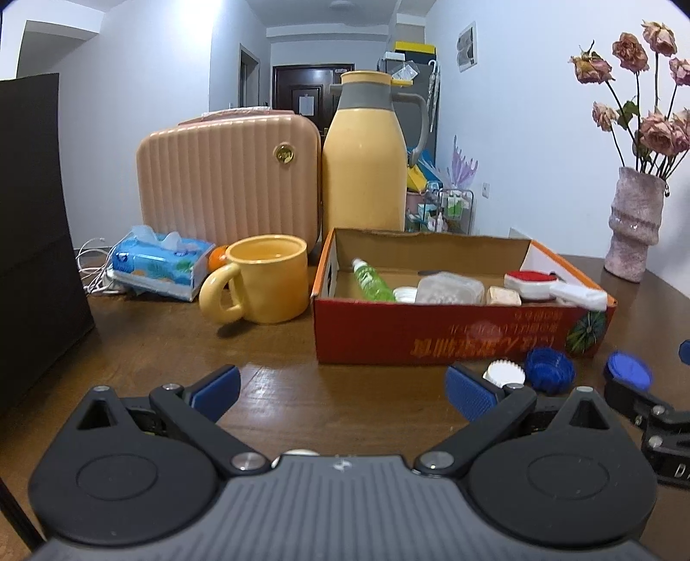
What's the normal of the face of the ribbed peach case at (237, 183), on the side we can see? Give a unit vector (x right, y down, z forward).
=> x=0.05, y=0.41, z=-0.91
